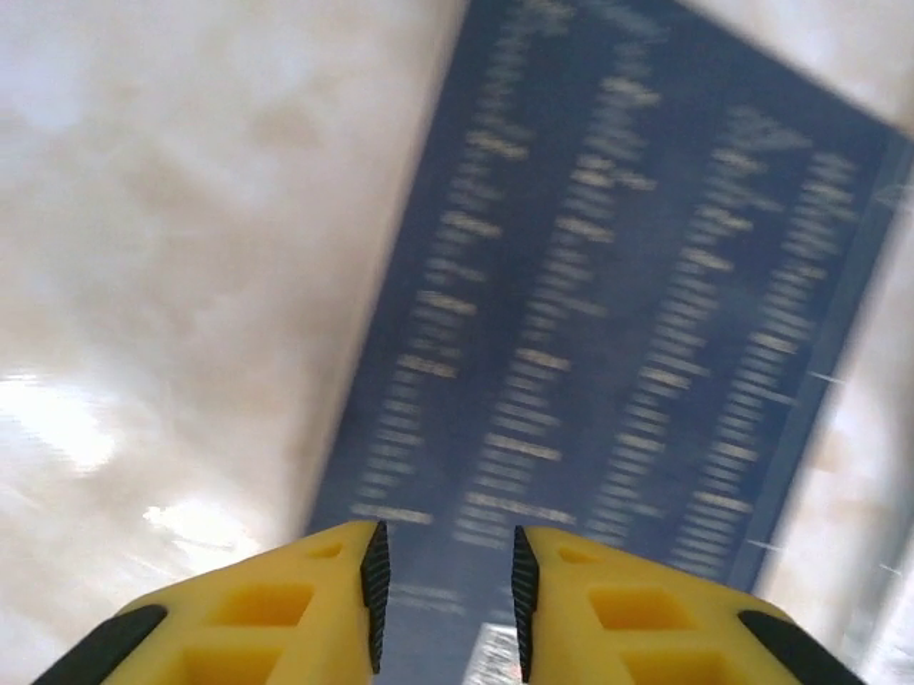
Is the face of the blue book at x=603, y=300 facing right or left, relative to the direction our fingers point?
Right.

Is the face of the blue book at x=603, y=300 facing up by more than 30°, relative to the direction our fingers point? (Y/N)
N

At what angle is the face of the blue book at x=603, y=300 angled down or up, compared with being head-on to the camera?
Down by 5°.

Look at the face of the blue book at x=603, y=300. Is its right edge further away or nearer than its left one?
Further away.

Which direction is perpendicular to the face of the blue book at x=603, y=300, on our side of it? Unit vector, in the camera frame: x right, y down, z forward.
[0.29, 0.14, -0.95]

